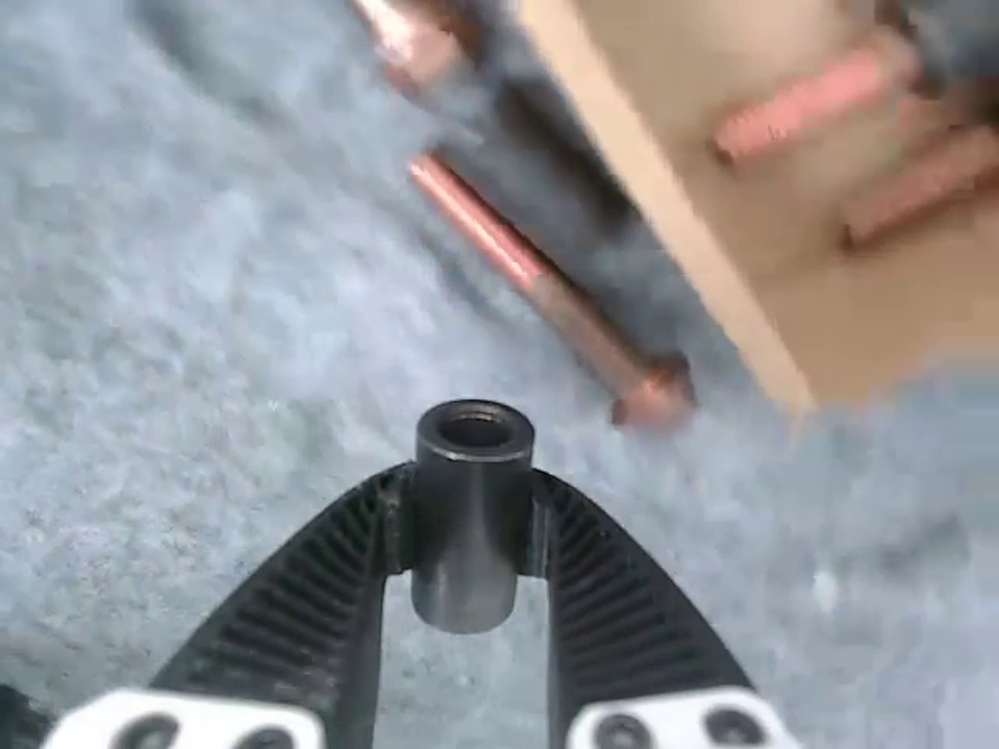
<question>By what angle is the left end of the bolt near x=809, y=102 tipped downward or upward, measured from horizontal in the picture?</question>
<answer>down by 28°</answer>
